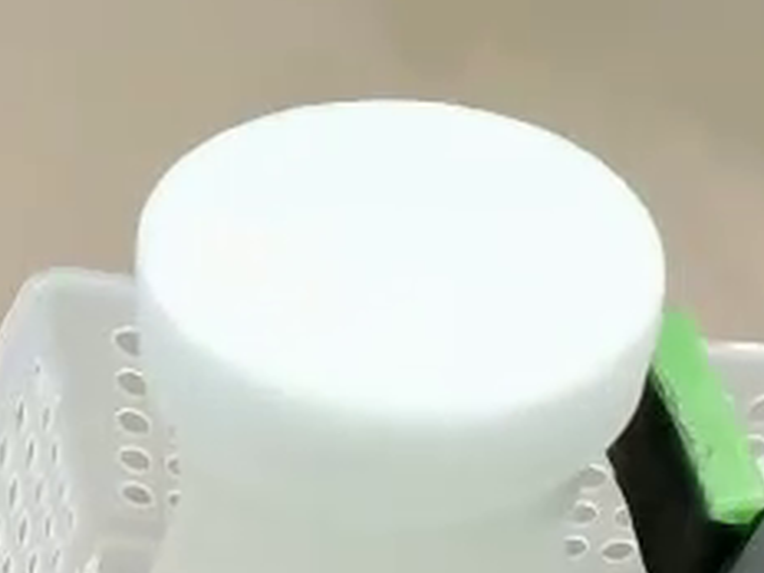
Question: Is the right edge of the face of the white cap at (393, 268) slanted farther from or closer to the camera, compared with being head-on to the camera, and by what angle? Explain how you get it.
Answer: Normal (right, down, forward): x=0.05, y=-0.77, z=-0.64
Result: 5 degrees farther

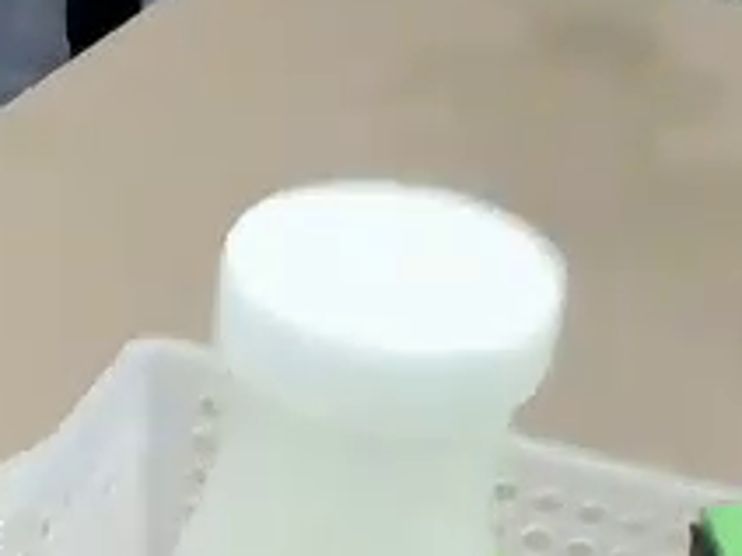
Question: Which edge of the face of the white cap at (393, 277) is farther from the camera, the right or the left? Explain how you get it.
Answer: Normal (right, down, forward): x=0.13, y=-0.85, z=-0.50
Result: Right

